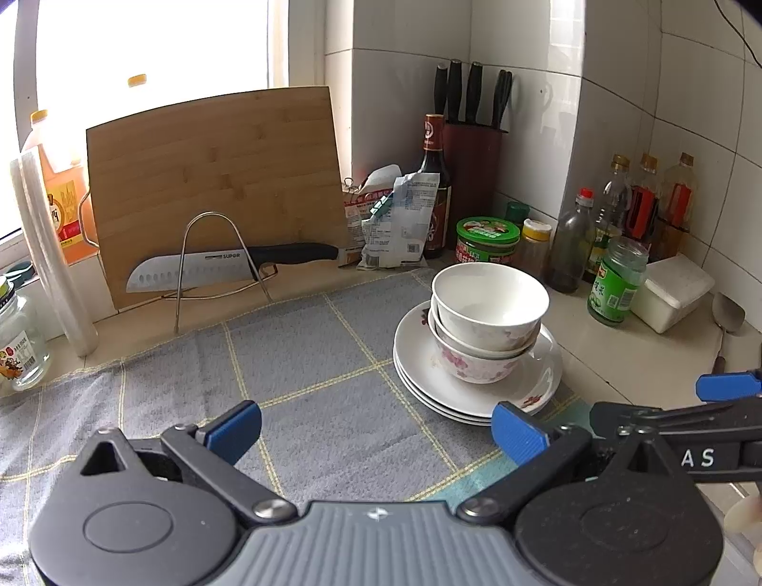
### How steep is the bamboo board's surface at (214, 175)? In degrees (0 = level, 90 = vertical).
71°

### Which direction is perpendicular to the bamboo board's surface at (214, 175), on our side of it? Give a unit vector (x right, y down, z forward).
x=0.49, y=0.18, z=-0.85

